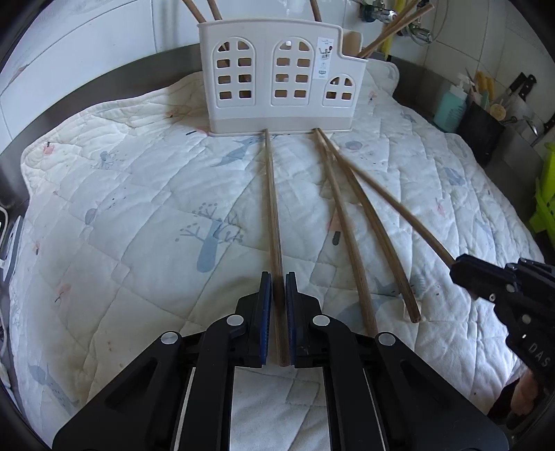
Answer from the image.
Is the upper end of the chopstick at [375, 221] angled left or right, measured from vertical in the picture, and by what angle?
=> 27° left
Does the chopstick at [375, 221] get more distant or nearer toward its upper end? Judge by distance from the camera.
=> more distant
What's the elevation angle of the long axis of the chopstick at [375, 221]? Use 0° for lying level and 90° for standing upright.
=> 0°
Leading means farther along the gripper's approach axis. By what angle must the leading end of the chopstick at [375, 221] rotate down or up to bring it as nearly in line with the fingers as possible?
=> turn it 38° down
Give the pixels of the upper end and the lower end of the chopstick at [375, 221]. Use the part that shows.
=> [318, 127] and [417, 322]
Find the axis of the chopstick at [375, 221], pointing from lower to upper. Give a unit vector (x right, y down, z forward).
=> x=-0.18, y=-0.80, z=0.58
